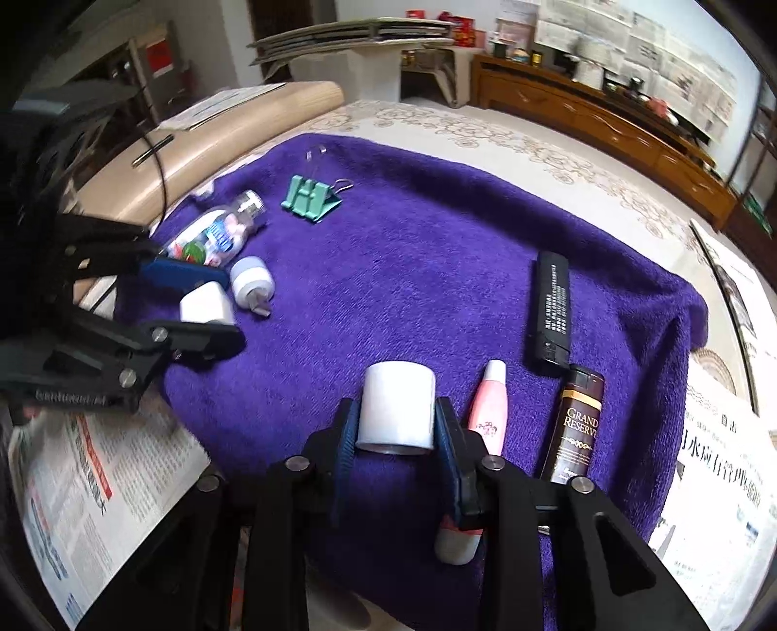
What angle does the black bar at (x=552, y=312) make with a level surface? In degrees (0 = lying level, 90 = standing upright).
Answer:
1°
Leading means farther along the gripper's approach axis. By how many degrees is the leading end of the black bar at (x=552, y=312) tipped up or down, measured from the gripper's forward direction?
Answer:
45° up
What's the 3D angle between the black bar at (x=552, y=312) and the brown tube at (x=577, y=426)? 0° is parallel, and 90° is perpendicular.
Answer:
8°
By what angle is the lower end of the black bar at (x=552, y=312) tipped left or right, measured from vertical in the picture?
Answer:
0°
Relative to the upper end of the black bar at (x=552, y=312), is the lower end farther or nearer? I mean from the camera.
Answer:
nearer
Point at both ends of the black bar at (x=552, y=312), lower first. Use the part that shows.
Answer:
(x=550, y=373) and (x=550, y=251)
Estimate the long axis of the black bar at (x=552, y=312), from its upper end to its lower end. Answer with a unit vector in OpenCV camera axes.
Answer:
[-0.31, 0.80, -0.52]
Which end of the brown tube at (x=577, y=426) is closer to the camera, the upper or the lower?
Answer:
the lower end
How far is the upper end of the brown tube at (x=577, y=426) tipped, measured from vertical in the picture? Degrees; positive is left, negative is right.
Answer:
-13
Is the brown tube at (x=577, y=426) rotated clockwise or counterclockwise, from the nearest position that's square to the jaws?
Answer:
clockwise
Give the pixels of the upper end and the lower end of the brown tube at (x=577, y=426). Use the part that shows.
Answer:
(x=587, y=367) and (x=561, y=484)
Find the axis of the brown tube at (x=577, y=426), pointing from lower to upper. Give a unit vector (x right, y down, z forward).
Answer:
[0.45, -0.76, 0.47]
